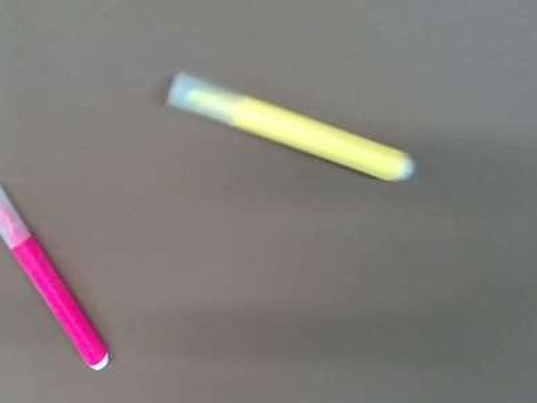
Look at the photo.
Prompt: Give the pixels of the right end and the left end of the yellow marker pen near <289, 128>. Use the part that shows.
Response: <412, 174> and <171, 86>

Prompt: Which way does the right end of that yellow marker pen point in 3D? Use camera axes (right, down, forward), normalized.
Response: [0.91, 0.33, 0.25]

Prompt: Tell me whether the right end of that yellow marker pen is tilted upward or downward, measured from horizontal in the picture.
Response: downward

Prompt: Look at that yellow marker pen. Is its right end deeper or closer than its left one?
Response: deeper

